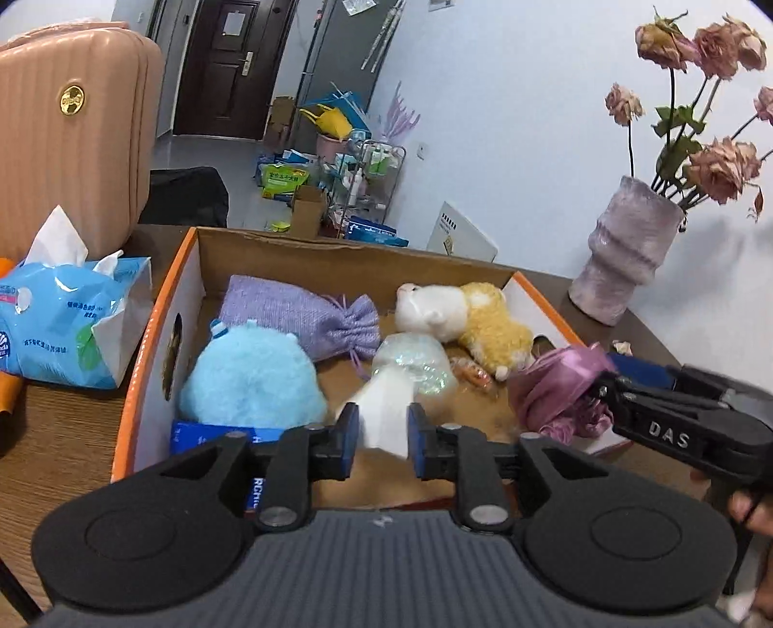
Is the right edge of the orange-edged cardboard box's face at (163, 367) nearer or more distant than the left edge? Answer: more distant
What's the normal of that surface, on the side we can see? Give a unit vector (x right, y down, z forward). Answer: [0.95, -0.02, 0.30]
